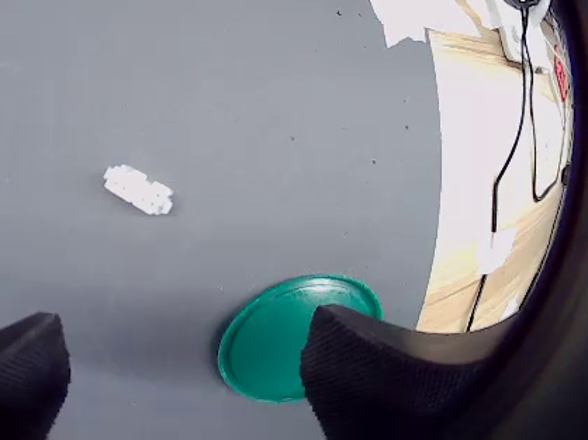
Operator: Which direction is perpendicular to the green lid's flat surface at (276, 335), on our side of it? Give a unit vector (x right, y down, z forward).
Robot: [0.17, 0.11, -0.98]
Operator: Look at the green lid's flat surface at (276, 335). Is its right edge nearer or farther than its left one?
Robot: Farther
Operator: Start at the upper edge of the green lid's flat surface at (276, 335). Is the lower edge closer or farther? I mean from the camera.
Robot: Farther
